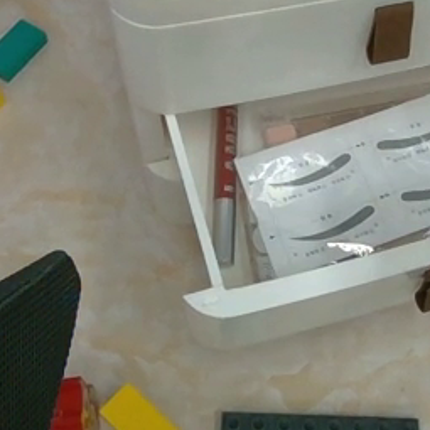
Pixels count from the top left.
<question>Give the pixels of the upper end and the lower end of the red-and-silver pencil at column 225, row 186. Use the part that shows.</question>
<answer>column 226, row 106 and column 223, row 265</answer>
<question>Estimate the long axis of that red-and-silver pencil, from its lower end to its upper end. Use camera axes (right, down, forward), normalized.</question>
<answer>x=0.02, y=-0.93, z=0.36</answer>
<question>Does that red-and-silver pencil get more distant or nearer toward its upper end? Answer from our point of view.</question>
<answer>More distant</answer>
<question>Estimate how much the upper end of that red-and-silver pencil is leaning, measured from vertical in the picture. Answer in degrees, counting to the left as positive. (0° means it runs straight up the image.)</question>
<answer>-1</answer>
